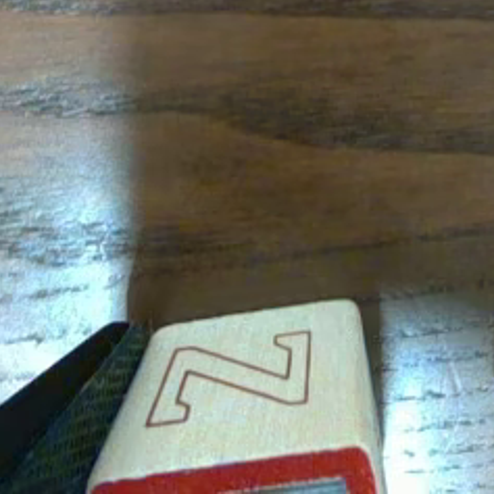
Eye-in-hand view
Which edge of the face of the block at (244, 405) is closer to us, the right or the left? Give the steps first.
Normal (right, down, forward): [-0.18, -0.90, -0.40]
Result: the right edge
